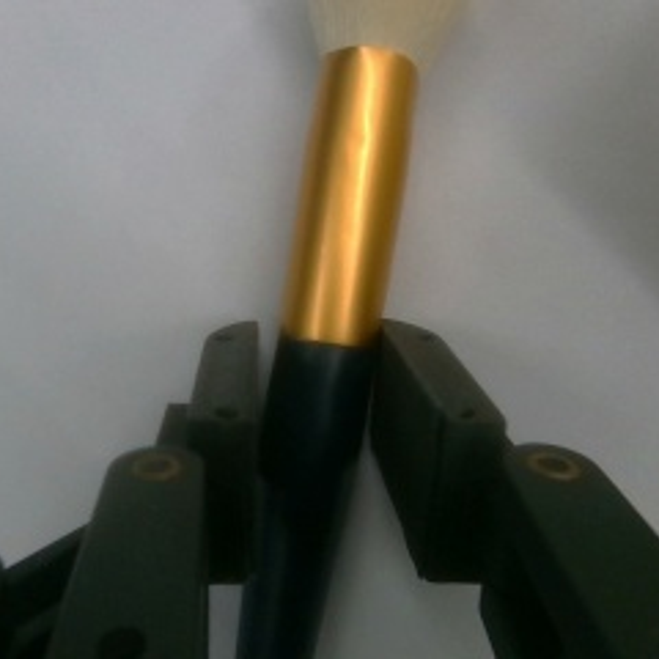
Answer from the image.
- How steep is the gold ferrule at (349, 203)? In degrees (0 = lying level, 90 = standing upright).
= 6 degrees
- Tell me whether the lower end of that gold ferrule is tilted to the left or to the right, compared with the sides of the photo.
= Left
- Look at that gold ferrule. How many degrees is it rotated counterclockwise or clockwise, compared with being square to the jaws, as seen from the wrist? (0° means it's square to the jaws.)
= 8 degrees CW
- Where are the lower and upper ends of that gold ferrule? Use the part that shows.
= (328, 343) and (372, 48)
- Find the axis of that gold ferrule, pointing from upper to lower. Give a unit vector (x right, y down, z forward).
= x=-0.15, y=0.99, z=0.07
